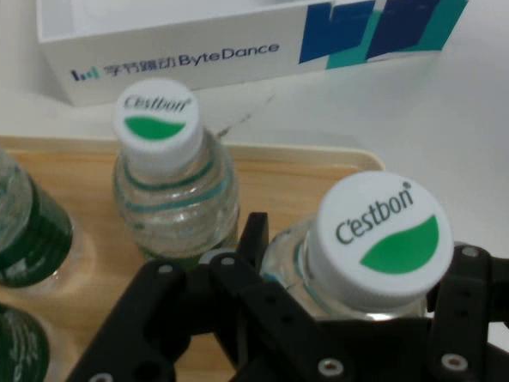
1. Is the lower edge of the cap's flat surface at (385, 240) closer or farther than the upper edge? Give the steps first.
Normal (right, down, forward): (0.00, -0.52, -0.85)
Result: closer
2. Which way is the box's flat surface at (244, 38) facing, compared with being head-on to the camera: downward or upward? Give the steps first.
Normal (right, down, forward): (0.19, 0.91, -0.37)
Result: downward
